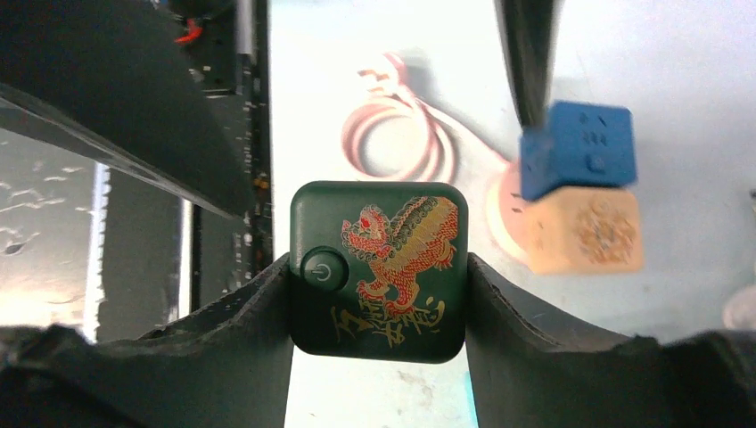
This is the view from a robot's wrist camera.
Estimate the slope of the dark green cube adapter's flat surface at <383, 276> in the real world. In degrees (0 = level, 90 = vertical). 17°.
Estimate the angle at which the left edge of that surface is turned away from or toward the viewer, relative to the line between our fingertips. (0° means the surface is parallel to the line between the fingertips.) 6° away.
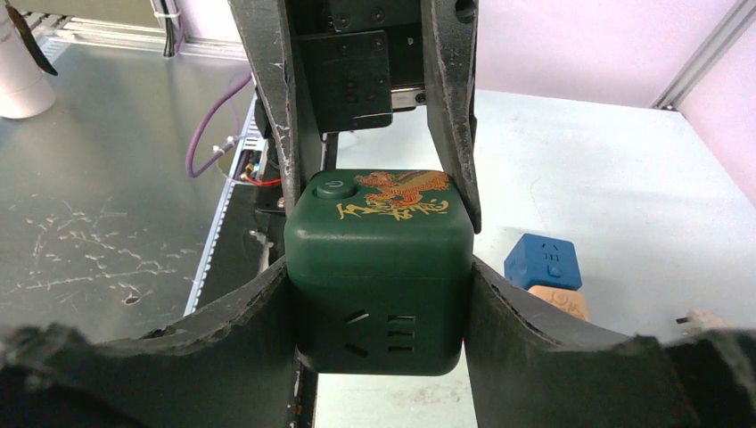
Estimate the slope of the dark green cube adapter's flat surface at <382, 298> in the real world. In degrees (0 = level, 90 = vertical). 63°.
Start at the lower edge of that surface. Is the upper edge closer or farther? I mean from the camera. Closer.
